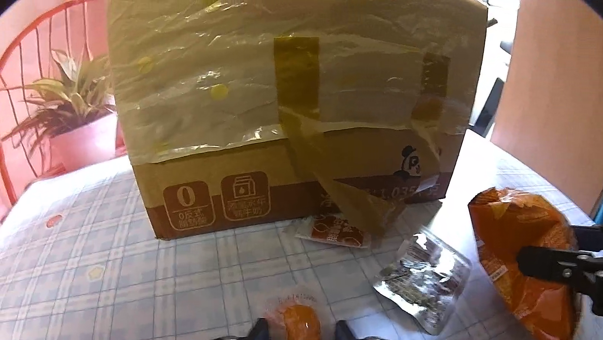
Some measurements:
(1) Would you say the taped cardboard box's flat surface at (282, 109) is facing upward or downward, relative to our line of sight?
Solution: Downward.
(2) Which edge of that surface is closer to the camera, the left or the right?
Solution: The left edge.
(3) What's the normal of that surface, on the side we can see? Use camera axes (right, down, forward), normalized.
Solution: [0.26, 0.46, -0.85]
